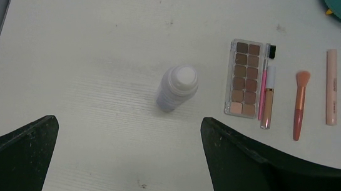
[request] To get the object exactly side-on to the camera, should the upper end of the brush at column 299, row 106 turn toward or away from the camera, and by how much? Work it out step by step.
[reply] Ends: upper column 303, row 71; lower column 296, row 140
Axis, lower to upper (right, down, forward): [0.20, -0.96, 0.20]
Result: Turn it toward the camera by 14 degrees.
